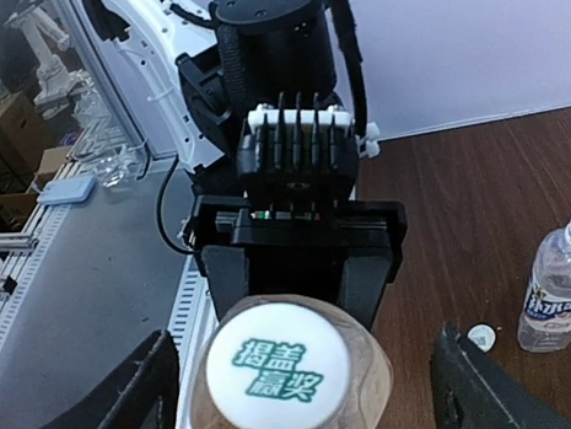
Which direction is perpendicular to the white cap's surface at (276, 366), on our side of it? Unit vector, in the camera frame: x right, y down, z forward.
x=-0.12, y=-0.47, z=-0.87
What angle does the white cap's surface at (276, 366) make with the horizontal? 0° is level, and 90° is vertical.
16°
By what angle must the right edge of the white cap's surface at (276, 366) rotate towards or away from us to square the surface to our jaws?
turn it 4° away from us
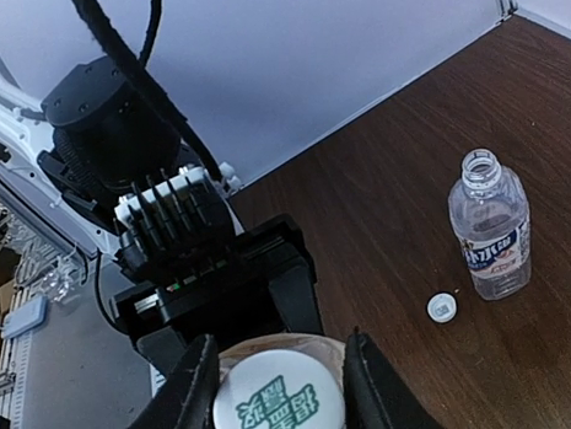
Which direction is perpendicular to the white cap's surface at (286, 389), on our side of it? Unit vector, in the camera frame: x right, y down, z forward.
x=-0.16, y=-0.59, z=-0.79
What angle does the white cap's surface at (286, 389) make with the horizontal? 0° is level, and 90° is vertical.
18°
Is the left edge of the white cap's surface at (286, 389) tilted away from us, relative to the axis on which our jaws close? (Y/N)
Y
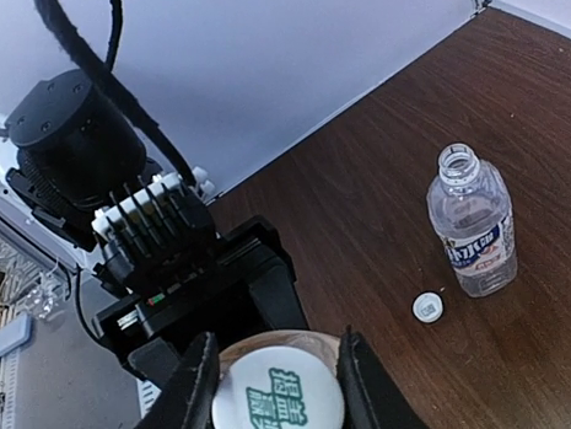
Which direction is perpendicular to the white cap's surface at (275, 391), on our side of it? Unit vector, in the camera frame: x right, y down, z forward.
x=0.03, y=-0.59, z=-0.80
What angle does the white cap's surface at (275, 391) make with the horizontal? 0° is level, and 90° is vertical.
30°
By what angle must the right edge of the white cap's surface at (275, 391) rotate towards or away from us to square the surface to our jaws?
turn it 2° towards us
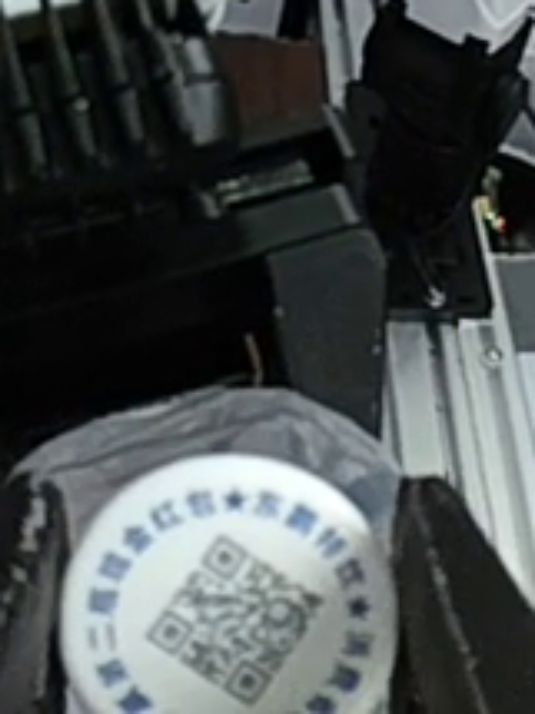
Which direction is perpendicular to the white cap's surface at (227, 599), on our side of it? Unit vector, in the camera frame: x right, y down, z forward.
x=0.10, y=-0.20, z=-0.97
